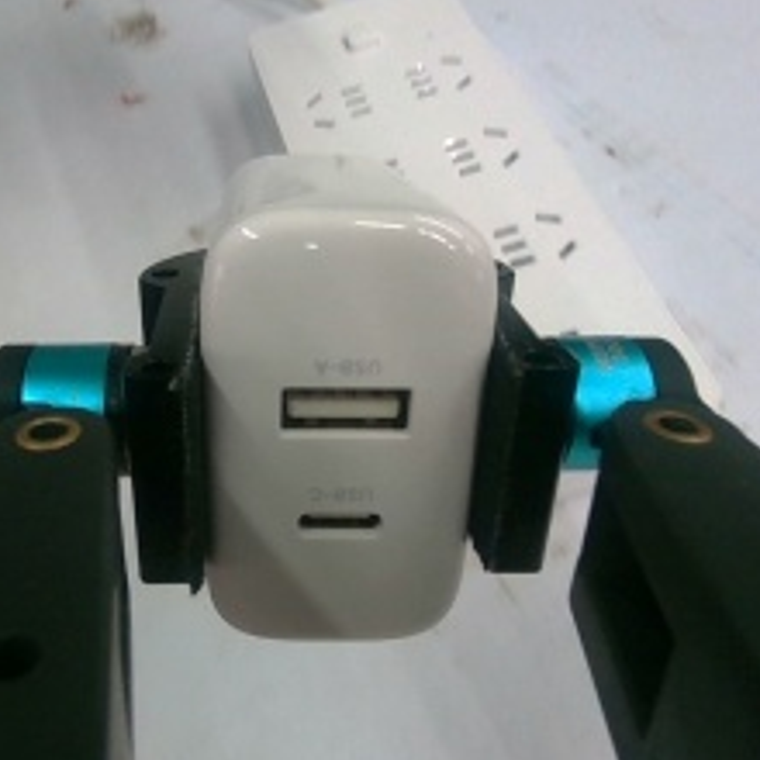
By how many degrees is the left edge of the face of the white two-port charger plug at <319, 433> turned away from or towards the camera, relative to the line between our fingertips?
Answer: 2° away from the camera
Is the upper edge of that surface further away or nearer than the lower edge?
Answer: Nearer
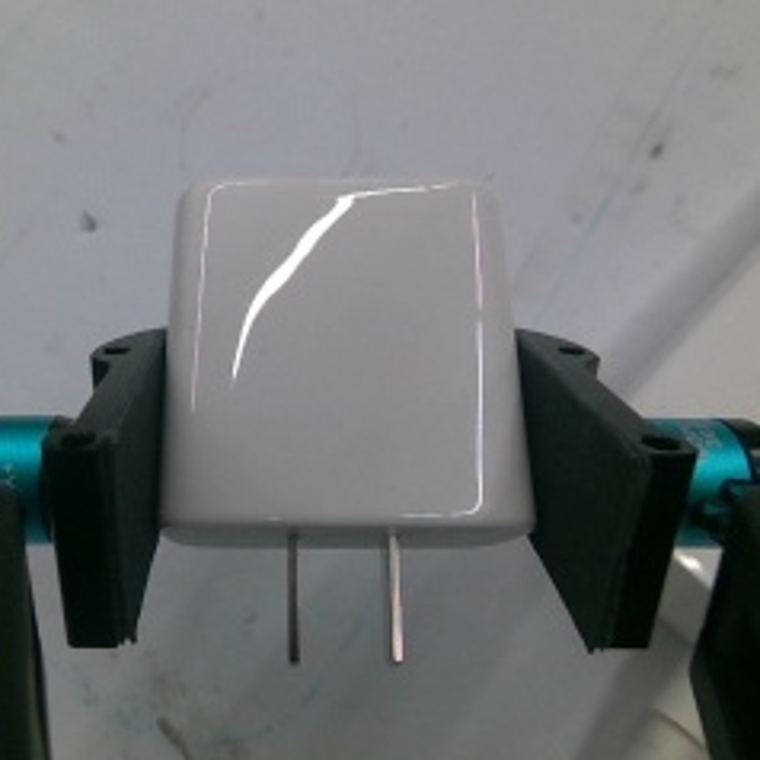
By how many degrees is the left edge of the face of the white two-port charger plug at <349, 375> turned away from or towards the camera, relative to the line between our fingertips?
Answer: 4° away from the camera
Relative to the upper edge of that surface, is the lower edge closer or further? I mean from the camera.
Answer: Closer
